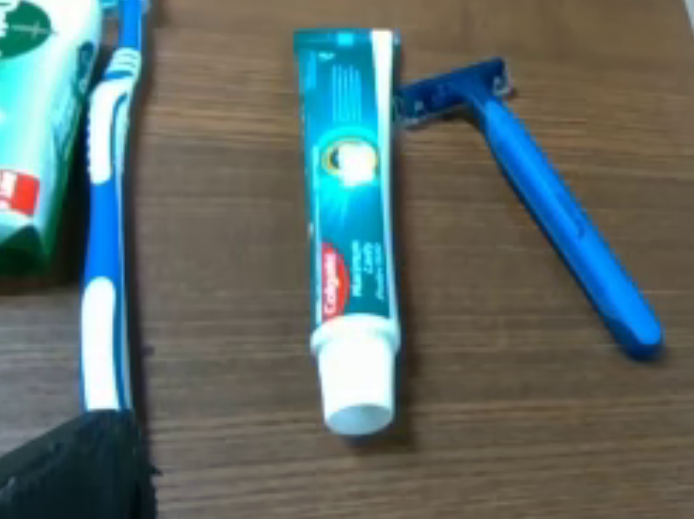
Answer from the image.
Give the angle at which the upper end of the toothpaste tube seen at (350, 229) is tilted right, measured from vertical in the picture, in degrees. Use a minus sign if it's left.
-2

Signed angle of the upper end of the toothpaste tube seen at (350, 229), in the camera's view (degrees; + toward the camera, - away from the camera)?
-41

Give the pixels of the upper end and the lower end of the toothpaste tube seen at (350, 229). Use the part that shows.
(345, 29) and (357, 436)

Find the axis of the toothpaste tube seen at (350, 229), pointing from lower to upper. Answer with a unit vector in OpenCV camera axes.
x=-0.03, y=-0.80, z=0.60

